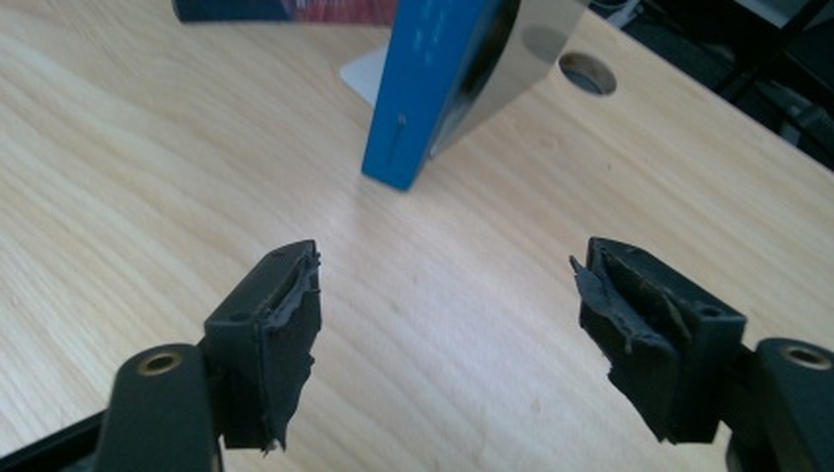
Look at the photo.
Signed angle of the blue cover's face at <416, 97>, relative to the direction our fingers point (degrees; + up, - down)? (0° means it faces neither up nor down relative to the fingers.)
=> -37
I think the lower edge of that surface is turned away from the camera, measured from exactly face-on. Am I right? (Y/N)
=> Y
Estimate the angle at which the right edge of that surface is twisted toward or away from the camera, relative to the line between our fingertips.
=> Toward the camera by 17 degrees
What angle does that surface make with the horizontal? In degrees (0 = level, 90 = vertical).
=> 88 degrees
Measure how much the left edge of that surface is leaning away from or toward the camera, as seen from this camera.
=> Away from the camera by 21 degrees
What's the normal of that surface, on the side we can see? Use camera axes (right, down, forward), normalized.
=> (-0.30, 0.77, -0.56)
